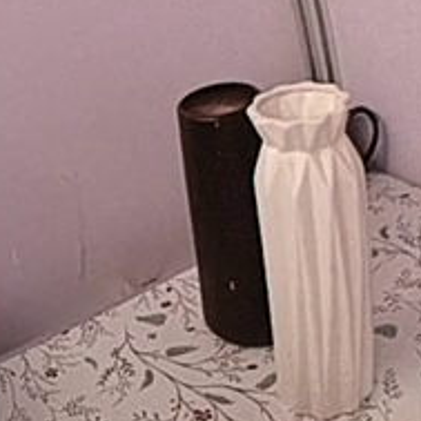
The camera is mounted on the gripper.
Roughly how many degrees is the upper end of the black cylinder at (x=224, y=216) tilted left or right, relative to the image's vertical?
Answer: Left by 6°
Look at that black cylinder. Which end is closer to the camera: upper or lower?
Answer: The upper end
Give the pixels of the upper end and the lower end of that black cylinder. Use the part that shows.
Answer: (x=206, y=85) and (x=234, y=347)
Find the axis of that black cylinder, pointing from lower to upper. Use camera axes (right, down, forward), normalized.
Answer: (-0.10, -0.89, -0.45)
